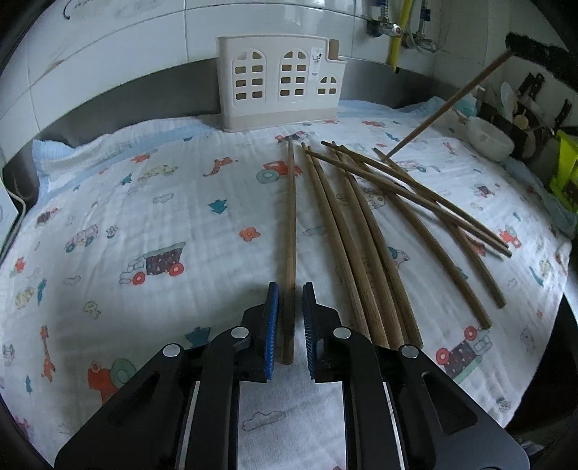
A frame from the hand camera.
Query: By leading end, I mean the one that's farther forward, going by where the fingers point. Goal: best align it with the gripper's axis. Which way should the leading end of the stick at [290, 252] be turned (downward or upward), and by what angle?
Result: Turn it downward by 33°.
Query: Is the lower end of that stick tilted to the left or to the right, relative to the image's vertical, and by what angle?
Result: To the left by 1°.
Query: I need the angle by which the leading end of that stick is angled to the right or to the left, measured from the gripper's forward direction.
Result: To the right by 1°.
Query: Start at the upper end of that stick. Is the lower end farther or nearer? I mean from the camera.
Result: Nearer.
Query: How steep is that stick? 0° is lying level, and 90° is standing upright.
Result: 0°.
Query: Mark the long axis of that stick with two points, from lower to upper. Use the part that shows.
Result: [288, 364] and [292, 139]
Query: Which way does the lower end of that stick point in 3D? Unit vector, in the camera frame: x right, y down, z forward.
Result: x=-0.02, y=0.75, z=-0.66
